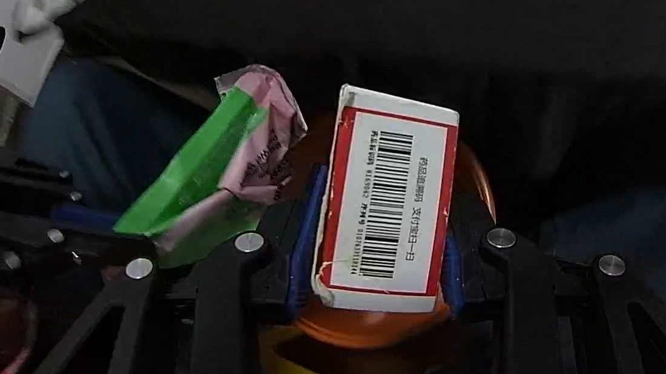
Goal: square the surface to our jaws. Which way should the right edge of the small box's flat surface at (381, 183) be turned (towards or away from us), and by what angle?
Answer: Turn it towards us by 11 degrees.
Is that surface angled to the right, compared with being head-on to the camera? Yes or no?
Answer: Yes.
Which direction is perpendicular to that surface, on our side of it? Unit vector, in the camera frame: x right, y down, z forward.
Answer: (0.08, 0.00, -1.00)
